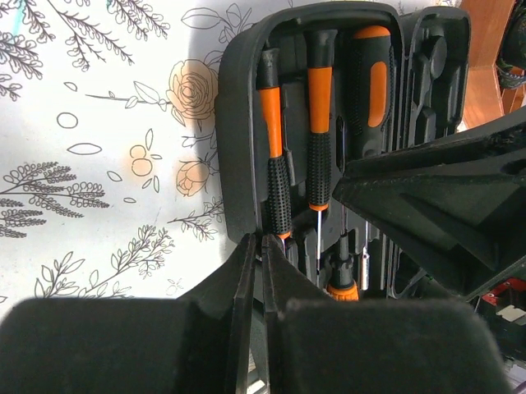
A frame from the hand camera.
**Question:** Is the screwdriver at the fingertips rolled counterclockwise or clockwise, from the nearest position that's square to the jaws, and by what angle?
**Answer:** 7 degrees counterclockwise

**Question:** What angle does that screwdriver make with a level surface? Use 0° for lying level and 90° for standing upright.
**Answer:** 1 degree

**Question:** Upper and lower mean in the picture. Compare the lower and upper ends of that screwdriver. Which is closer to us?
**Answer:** upper

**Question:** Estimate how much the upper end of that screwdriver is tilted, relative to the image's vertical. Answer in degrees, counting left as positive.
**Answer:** 5

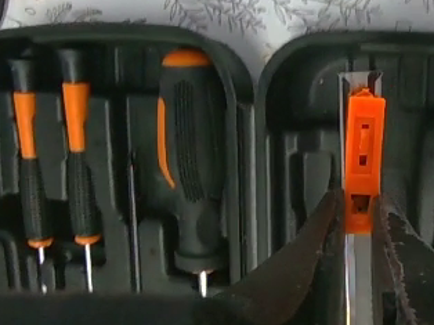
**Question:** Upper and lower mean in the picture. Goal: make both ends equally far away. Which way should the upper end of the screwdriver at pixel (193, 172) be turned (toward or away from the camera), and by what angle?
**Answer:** turn it 20 degrees away from the camera

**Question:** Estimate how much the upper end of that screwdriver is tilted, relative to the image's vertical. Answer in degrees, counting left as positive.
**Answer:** 5

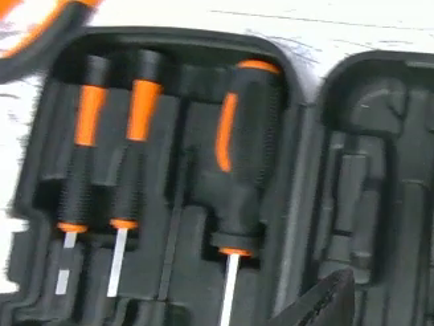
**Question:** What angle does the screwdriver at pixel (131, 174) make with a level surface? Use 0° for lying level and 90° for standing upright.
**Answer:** 1 degree

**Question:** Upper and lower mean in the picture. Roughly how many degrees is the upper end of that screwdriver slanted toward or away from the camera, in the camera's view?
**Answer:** 1 degree away

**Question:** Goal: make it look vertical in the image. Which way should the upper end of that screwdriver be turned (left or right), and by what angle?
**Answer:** turn it 9 degrees left

